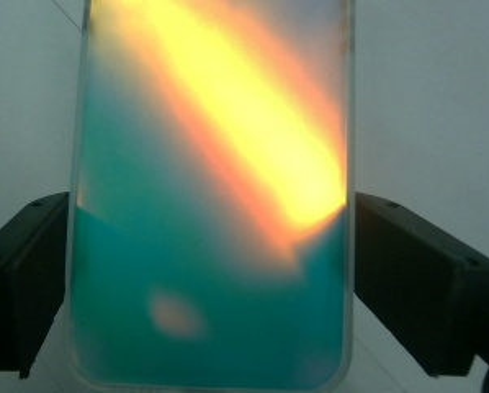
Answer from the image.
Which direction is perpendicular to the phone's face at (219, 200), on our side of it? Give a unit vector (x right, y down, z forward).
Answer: [0.17, -0.08, -0.98]
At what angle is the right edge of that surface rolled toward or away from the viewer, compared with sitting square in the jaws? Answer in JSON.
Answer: {"direction": "toward", "degrees": 1}
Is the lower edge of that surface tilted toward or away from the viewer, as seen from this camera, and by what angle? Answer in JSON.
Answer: {"direction": "toward", "degrees": 4}
